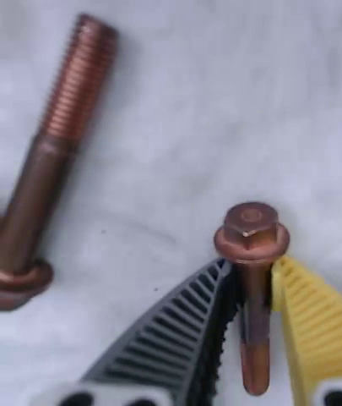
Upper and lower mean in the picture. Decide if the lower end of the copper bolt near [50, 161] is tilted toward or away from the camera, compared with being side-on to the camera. away from the camera
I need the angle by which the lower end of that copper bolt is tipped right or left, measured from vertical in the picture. 19 degrees left
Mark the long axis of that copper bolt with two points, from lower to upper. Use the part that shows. [0, 309] and [99, 20]
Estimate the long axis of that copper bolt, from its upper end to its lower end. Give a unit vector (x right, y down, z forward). (-0.37, 0.85, 0.37)
